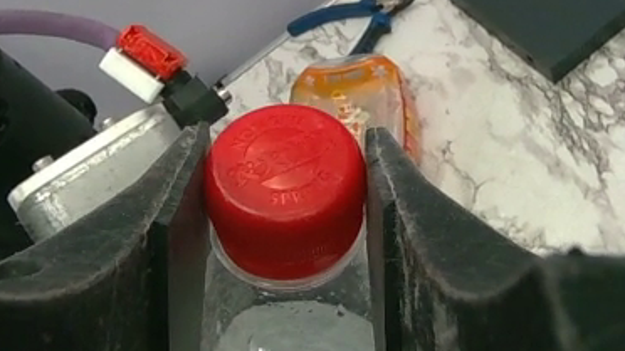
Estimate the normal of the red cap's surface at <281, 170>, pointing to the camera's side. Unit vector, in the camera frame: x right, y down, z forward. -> x=-0.04, y=-0.56, z=-0.83
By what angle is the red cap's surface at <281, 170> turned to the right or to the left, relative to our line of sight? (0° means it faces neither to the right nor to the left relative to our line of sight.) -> left by 5 deg
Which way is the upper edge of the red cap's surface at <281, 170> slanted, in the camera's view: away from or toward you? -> away
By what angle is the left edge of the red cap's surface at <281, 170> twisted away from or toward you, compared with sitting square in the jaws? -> away by 1 deg
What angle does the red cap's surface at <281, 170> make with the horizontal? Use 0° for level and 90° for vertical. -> 23 deg
